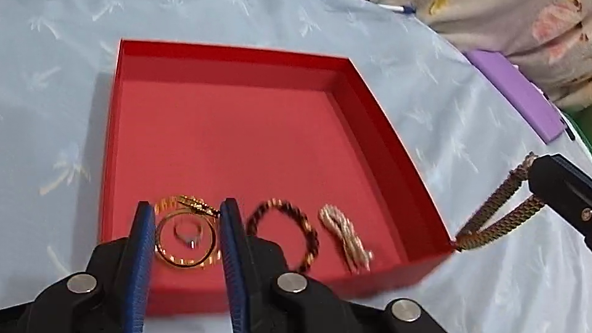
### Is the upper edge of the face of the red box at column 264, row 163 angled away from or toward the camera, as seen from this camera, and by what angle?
away by 42 degrees

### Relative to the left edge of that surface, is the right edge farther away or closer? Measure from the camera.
farther away

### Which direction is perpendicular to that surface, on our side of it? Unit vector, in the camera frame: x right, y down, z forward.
x=0.32, y=-0.64, z=-0.70

